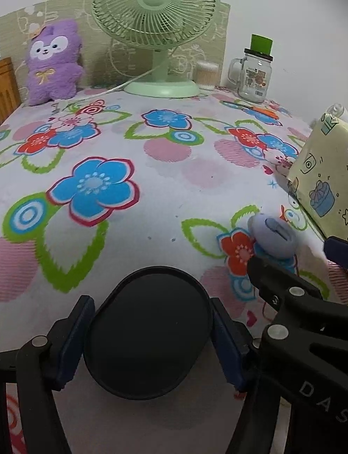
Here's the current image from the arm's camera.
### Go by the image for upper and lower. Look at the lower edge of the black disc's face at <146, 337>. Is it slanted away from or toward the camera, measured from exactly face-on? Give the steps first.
Normal (right, down, forward): x=0.07, y=-0.69, z=-0.72
Result: Toward

